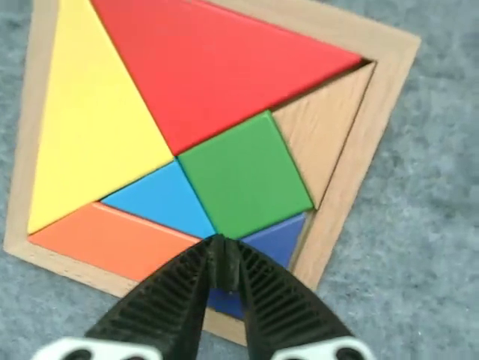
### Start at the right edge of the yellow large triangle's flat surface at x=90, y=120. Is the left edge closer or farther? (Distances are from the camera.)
Farther

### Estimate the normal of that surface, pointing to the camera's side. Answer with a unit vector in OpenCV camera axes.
[-0.15, 0.23, -0.96]

